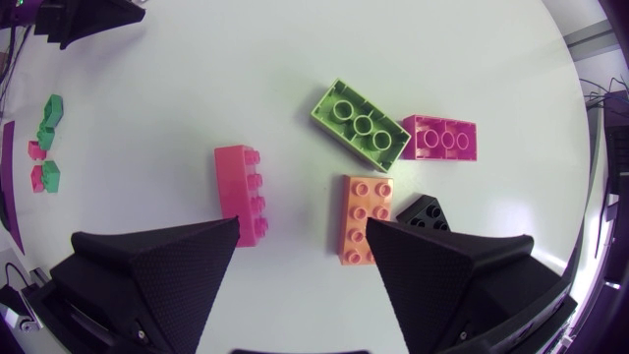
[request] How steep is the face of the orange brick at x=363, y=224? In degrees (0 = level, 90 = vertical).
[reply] 2 degrees
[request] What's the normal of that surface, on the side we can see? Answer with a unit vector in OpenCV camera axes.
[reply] [0.04, 0.06, -1.00]
